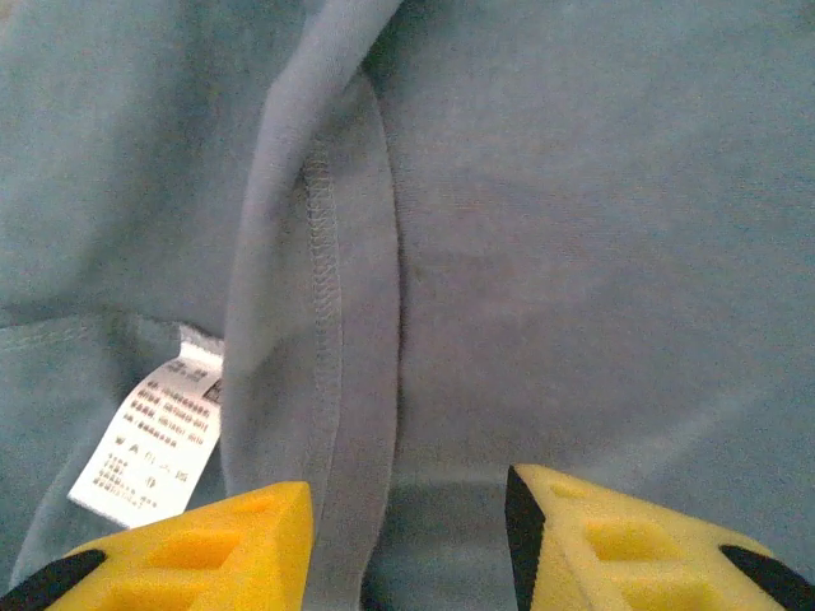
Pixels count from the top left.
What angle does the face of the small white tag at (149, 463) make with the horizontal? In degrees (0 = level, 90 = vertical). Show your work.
Normal (right, down, forward): [-0.05, -0.15, -0.99]
Up: [-0.14, 0.03, -0.99]
Result: 11 degrees
